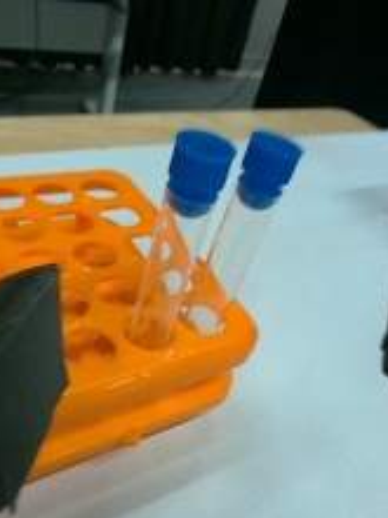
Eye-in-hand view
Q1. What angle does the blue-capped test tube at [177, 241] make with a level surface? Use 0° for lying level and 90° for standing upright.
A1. 88°.

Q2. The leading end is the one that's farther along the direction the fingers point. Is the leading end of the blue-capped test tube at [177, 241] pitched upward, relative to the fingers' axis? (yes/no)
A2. No.

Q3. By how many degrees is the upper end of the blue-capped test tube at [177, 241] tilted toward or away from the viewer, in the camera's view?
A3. 38° toward.

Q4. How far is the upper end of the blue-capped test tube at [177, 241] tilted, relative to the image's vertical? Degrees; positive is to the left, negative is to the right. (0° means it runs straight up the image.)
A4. -16

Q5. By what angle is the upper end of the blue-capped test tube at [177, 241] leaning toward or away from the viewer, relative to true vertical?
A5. 2° toward.

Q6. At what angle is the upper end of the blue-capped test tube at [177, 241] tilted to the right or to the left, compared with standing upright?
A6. 0°.

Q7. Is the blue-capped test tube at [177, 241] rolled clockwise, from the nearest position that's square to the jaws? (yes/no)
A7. Yes.

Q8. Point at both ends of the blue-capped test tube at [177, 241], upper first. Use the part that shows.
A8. [209, 132] and [146, 347]

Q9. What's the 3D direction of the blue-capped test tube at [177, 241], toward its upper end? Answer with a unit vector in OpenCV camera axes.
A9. (0.25, -0.76, -0.61)

